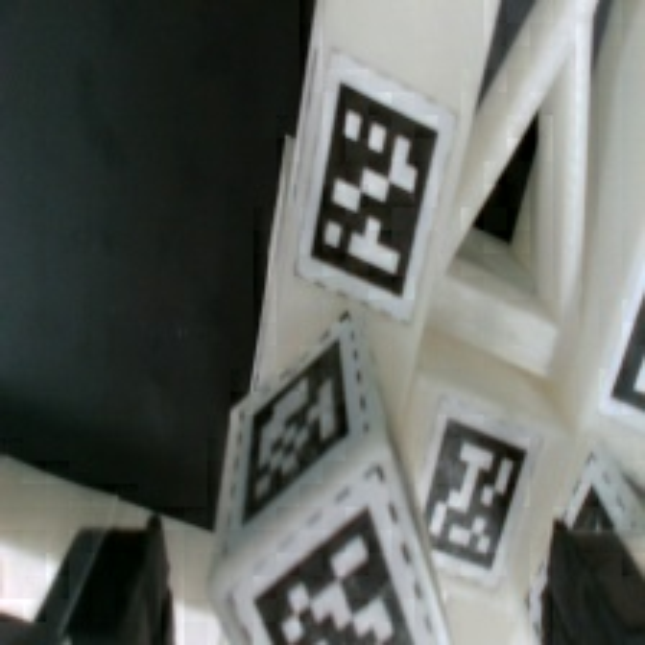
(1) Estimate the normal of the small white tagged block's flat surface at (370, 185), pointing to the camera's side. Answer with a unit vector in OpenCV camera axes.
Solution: (0.05, 0.39, -0.92)
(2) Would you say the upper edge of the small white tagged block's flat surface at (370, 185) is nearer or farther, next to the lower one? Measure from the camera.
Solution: nearer
